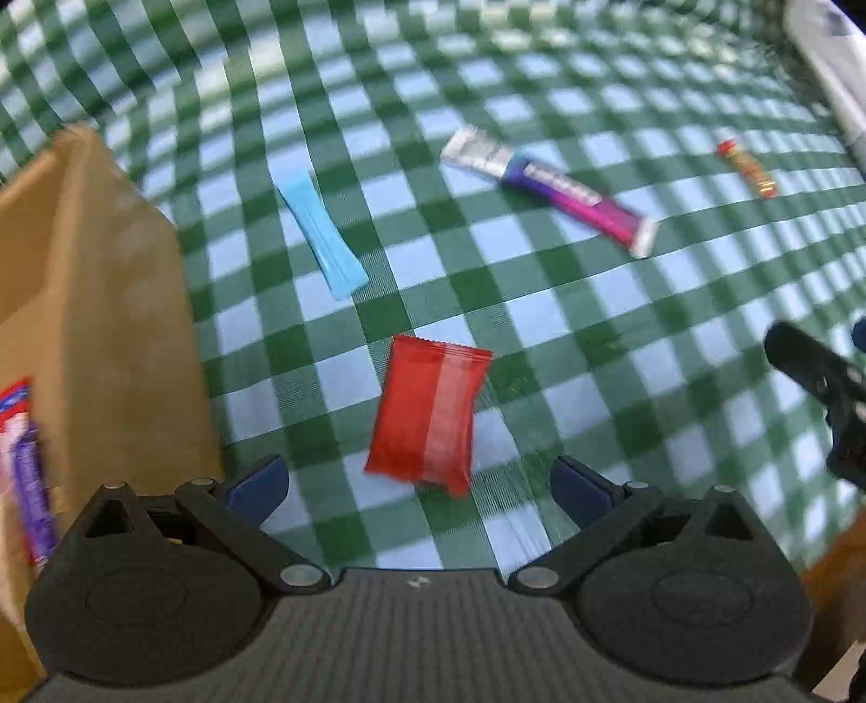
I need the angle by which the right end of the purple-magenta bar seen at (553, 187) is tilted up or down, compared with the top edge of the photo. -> 27° down.
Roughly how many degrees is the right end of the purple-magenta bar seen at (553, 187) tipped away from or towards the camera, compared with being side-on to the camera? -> 5° towards the camera.
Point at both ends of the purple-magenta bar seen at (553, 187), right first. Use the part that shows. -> (654, 245) and (445, 140)
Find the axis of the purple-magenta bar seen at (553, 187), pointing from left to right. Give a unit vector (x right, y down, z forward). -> (0.86, 0.49, -0.15)
